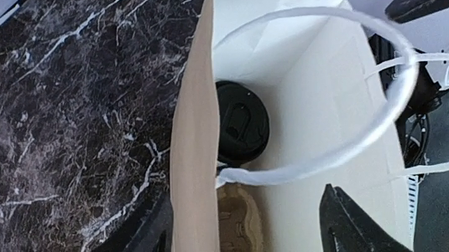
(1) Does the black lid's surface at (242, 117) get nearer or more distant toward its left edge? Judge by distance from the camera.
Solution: Nearer.
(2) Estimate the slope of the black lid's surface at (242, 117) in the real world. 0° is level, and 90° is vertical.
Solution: 11 deg.
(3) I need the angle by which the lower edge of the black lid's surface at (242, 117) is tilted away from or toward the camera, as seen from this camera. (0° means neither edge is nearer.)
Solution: Toward by 18 deg.
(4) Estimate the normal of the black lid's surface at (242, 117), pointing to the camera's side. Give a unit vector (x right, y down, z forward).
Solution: (0.38, -0.25, -0.89)
